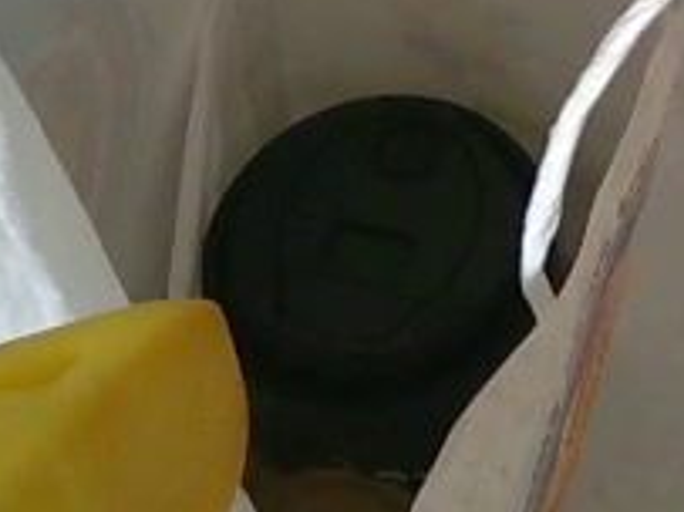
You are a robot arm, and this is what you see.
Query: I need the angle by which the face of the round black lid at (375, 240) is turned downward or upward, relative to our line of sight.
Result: Up by 27 deg
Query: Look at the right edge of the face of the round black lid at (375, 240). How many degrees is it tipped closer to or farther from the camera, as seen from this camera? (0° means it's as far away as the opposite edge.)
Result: Closer by 7 deg
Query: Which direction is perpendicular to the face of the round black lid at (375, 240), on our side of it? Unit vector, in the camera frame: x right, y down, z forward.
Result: [-0.13, -0.45, -0.88]
